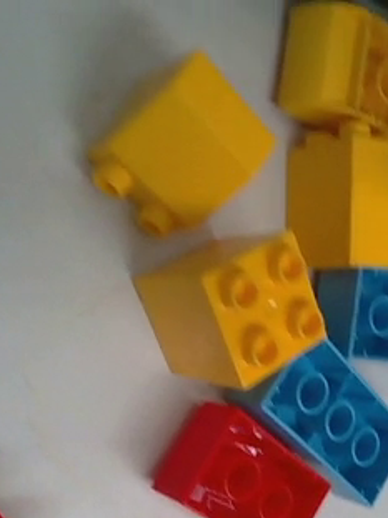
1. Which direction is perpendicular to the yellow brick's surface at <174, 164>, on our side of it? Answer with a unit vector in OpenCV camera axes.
[-0.01, 0.51, -0.86]
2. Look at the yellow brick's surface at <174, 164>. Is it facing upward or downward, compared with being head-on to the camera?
down
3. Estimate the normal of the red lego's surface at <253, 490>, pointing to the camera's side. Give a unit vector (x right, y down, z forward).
[0.52, -0.05, -0.85]
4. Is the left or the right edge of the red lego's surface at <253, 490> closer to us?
left
